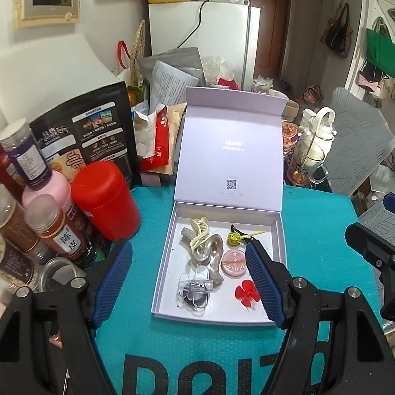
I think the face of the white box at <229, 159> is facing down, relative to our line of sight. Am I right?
no
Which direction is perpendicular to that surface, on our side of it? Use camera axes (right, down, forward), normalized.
(-0.03, -0.13, -0.99)
